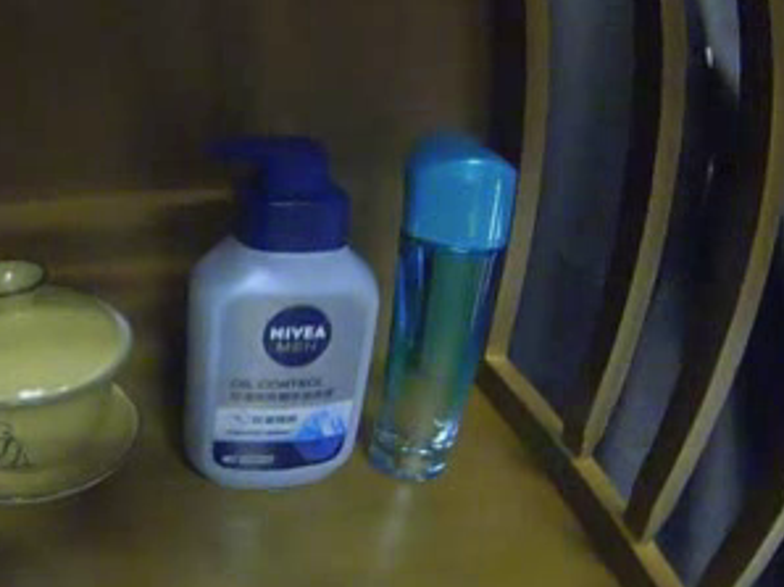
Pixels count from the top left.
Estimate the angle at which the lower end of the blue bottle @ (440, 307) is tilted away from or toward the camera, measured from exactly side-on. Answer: away from the camera by 30 degrees
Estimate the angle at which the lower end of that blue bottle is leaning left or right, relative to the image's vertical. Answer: left by 10 degrees
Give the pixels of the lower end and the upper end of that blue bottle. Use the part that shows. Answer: (400, 479) and (460, 134)
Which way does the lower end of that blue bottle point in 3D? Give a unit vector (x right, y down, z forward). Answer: [-0.14, 0.87, 0.48]
